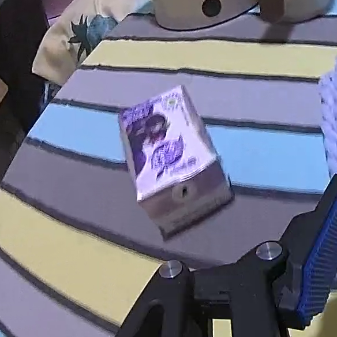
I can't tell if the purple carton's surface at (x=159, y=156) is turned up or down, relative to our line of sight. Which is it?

up

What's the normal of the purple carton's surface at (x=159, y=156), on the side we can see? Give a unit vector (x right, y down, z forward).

[-0.33, -0.61, -0.72]

